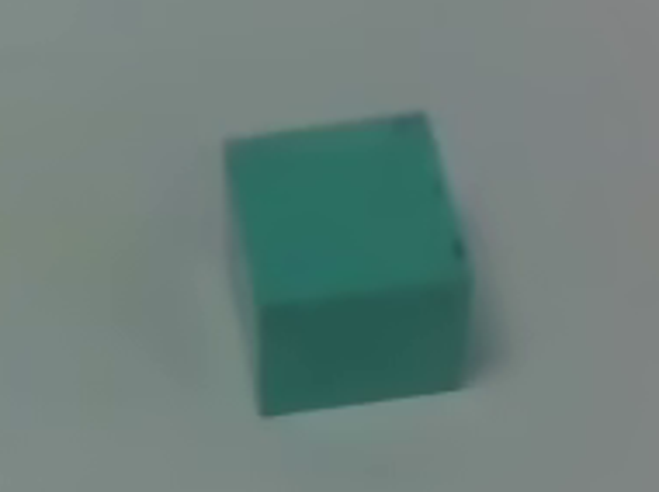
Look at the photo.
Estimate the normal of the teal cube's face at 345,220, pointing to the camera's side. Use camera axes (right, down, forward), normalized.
(0.01, -0.63, -0.78)
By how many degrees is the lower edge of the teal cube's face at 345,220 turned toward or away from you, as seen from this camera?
40 degrees toward me.
